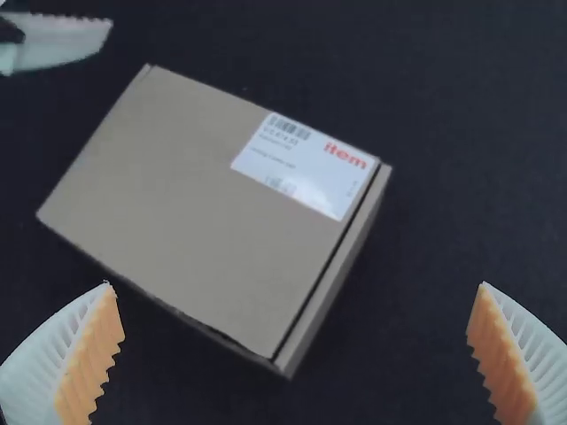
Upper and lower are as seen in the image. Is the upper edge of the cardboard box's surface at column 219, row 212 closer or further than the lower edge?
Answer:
further
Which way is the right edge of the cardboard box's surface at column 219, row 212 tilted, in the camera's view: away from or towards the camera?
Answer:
towards
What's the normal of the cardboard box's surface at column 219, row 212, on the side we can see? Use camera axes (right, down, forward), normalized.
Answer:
[-0.08, -0.40, -0.91]
